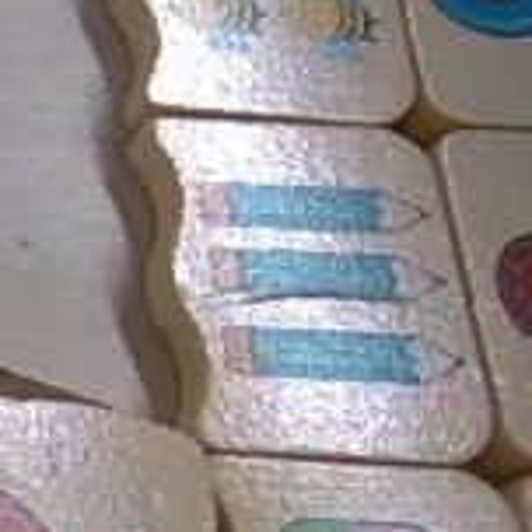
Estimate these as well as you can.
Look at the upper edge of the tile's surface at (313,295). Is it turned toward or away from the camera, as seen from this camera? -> away from the camera
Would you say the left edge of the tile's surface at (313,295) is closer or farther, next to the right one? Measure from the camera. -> closer
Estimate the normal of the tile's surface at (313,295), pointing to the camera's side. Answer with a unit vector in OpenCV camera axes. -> [0.45, -0.45, -0.78]
